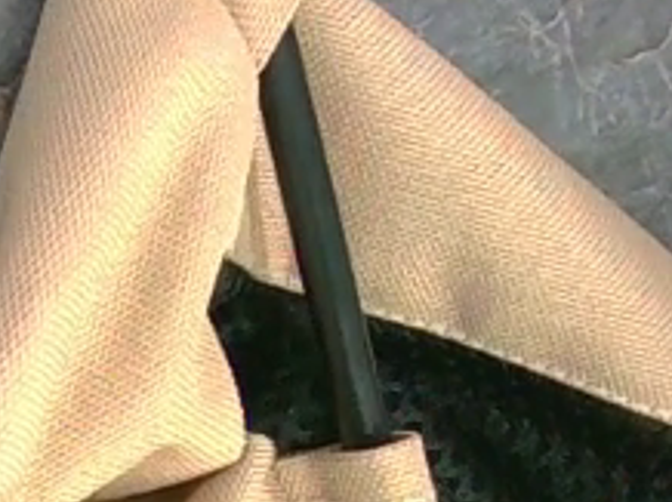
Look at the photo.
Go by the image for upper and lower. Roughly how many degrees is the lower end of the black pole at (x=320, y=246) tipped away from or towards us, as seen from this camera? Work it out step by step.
Ends: lower (x=370, y=446); upper (x=268, y=39)
Axis, upper to lower (right, down, forward): [0.26, 0.96, -0.11]
Result: 7° towards us

